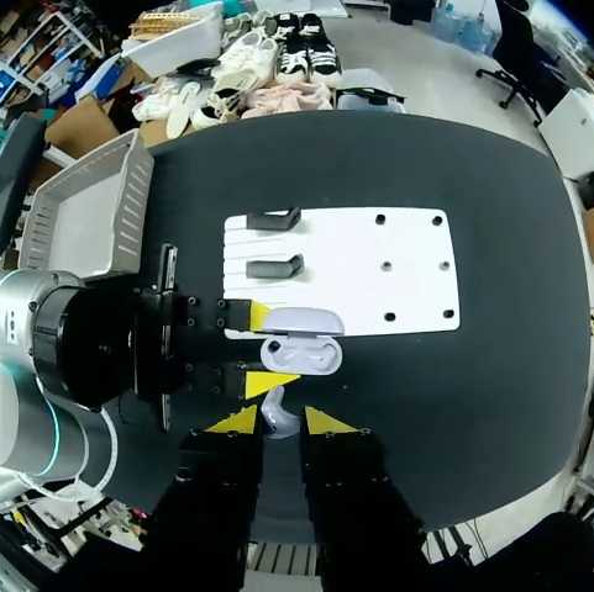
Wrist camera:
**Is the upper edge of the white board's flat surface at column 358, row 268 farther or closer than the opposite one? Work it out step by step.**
Normal (right, down, forward): x=-0.10, y=-0.10, z=-0.99
Result: Farther

